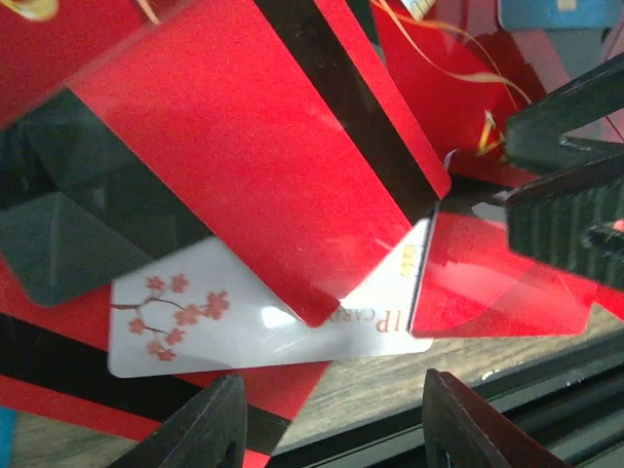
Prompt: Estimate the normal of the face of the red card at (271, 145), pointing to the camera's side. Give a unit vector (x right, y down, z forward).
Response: x=0.38, y=0.17, z=-0.91

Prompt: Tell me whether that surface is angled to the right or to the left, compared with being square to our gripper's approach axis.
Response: To the right

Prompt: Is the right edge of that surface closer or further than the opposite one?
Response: Further

